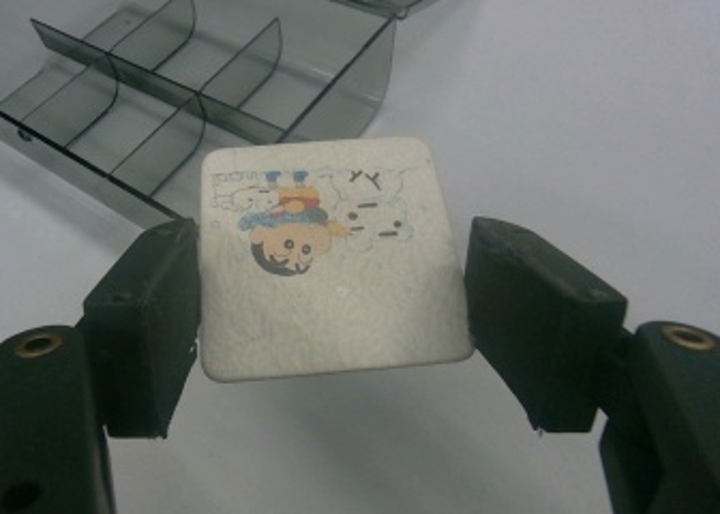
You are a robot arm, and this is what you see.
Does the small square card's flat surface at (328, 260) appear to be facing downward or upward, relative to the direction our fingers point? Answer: Upward
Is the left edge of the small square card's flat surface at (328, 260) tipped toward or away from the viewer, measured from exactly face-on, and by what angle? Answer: Toward the viewer by 2 deg
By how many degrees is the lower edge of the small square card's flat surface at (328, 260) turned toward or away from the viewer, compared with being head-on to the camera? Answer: Toward the viewer by 16 deg
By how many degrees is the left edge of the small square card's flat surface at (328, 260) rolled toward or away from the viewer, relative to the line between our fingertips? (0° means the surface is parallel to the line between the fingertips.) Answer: Away from the viewer by 2 deg
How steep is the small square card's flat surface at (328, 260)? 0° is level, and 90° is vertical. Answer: 14 deg
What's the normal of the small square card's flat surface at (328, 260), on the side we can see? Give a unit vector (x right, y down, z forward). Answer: [0.09, -0.28, -0.96]
